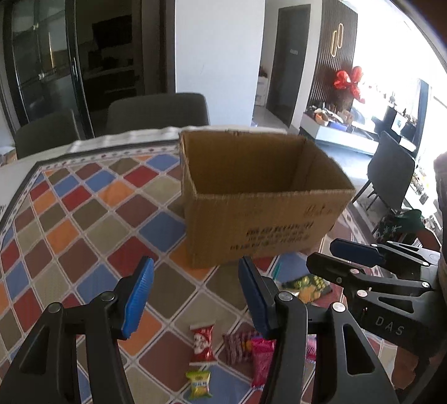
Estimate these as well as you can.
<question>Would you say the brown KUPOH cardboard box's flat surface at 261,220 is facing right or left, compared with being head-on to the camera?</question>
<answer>Right.</answer>
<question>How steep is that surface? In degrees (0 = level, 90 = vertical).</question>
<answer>90°.</answer>
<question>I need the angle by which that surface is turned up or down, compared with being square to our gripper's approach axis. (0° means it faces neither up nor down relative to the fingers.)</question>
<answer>Down by 33°.</answer>
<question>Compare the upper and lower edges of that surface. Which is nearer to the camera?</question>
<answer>Upper.</answer>
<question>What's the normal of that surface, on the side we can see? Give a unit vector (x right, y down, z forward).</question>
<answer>[0.21, 0.72, -0.67]</answer>
